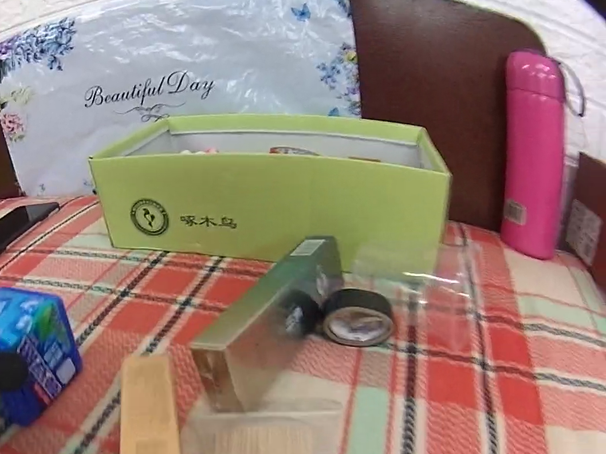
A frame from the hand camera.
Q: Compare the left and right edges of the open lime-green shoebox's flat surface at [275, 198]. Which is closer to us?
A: right
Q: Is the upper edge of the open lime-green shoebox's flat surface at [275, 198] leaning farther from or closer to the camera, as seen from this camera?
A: closer
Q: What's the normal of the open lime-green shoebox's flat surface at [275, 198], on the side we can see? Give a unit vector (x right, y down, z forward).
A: [-0.17, 0.44, -0.88]
